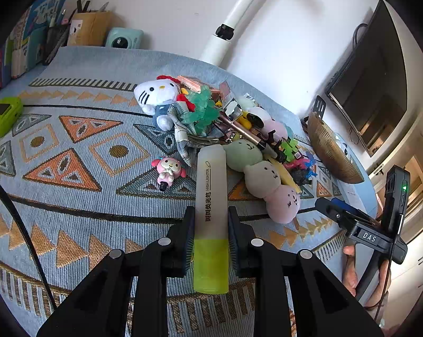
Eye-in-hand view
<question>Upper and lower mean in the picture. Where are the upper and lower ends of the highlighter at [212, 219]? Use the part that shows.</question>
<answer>[213, 143] and [210, 294]</answer>
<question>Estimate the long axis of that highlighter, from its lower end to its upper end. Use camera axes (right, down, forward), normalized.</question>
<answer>[0.02, -0.87, 0.49]</answer>
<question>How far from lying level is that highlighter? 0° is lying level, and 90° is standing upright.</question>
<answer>11 degrees</answer>
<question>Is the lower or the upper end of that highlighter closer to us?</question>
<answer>the lower end</answer>
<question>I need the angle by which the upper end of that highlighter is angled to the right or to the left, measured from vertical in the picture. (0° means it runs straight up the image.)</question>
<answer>1 degree to the right</answer>
